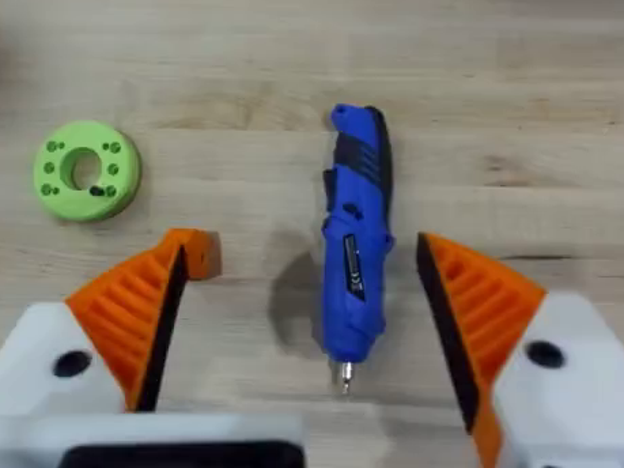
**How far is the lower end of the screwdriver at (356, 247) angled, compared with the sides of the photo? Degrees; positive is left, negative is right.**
4

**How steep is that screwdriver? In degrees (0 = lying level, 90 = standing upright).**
3°

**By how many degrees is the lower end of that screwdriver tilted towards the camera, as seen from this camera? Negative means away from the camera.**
7

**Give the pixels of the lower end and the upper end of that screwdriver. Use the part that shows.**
(346, 394) and (365, 105)

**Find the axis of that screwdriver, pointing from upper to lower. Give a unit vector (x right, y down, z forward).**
(-0.08, 0.99, -0.14)

